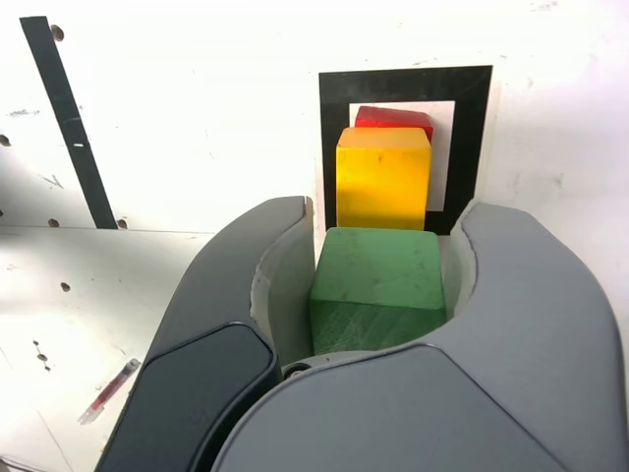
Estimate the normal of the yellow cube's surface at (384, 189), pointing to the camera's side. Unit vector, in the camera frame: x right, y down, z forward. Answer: x=-0.17, y=0.42, z=-0.89
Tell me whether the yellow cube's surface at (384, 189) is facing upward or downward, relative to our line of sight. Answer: downward
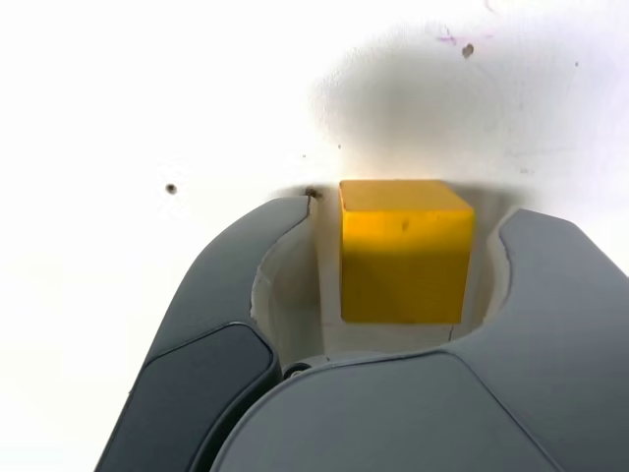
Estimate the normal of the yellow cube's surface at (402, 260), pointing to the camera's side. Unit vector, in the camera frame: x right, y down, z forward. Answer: x=-0.03, y=0.32, z=-0.95
